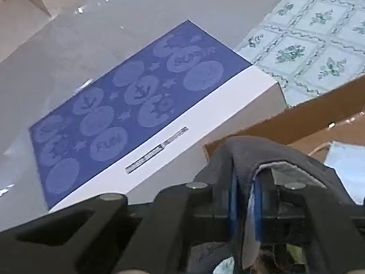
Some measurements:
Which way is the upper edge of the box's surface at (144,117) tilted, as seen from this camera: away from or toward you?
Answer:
away
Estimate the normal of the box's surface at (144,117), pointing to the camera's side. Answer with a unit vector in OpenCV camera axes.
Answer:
x=-0.40, y=-0.61, z=-0.68
